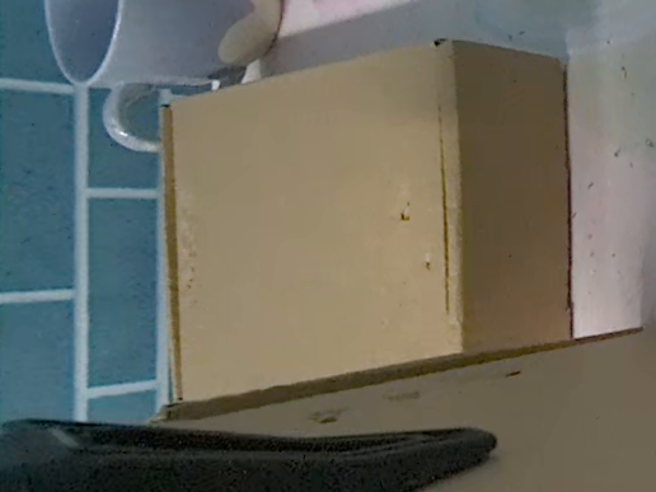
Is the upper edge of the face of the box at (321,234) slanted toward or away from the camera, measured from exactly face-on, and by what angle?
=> 4 degrees toward the camera
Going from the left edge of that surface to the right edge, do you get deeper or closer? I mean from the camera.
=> closer
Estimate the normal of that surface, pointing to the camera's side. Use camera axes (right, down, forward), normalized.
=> (-0.92, 0.04, -0.40)
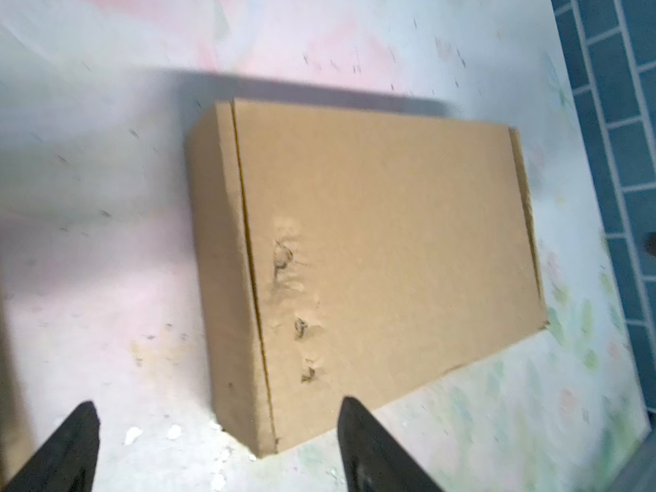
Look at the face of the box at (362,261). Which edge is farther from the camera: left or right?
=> the right edge
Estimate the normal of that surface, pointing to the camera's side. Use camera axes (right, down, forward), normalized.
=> (0.69, -0.07, -0.72)
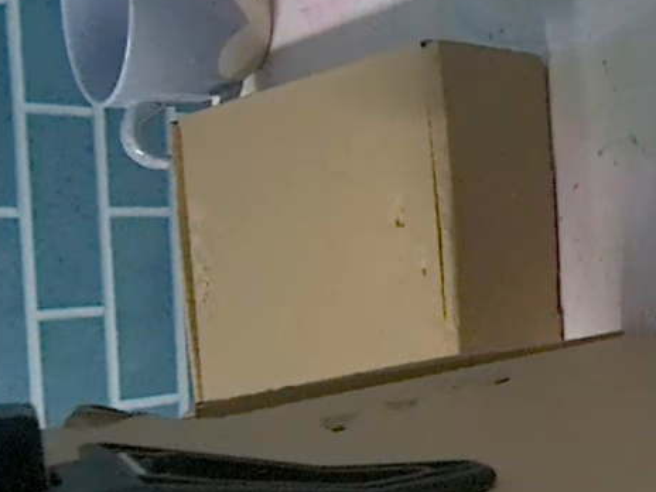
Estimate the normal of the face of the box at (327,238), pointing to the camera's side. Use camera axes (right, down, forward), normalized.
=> (-0.91, 0.05, -0.41)
